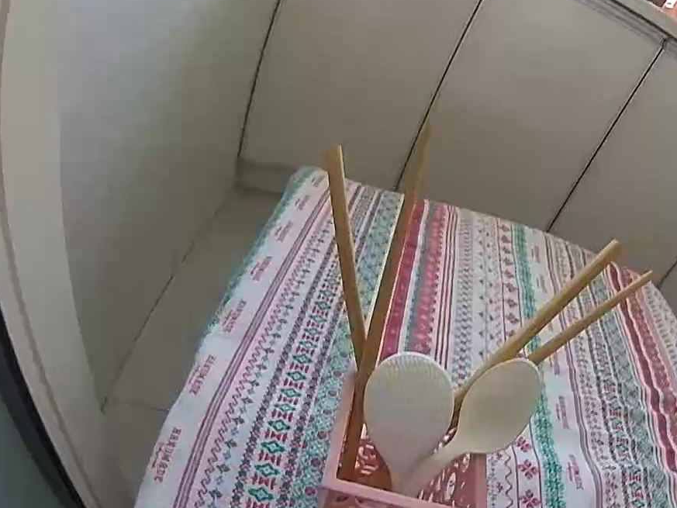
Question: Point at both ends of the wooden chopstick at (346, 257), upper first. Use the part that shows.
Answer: (333, 145) and (363, 368)

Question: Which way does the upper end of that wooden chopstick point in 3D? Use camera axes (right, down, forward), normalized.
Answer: (-0.16, -0.99, -0.03)

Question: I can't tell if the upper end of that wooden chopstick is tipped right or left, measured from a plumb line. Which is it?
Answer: Left

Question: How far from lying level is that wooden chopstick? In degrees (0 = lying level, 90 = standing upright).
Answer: 51°

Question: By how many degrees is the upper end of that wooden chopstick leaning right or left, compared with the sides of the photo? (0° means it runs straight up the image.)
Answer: Left by 8°

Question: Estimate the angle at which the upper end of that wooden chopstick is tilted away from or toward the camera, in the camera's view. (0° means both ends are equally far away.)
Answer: Toward the camera by 2°

